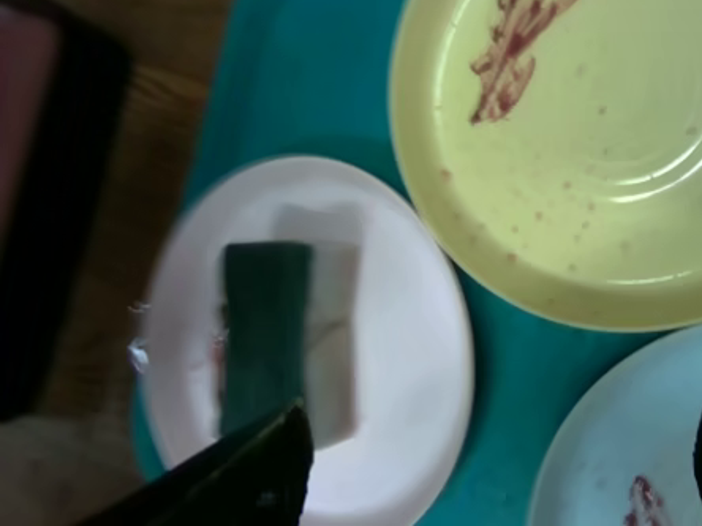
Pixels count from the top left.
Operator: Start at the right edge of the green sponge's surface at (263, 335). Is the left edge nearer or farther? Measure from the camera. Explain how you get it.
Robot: Normal (right, down, forward): [-0.55, -0.03, -0.83]
Result: Farther
